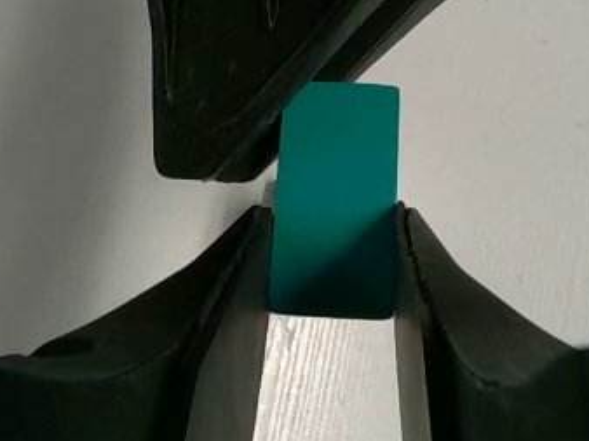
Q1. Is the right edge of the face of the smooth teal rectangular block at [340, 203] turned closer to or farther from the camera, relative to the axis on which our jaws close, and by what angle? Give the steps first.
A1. Normal (right, down, forward): x=-0.03, y=-0.19, z=-0.98
Line between the fingertips: x=1.00, y=0.01, z=-0.10
Result: Farther by 4 deg.

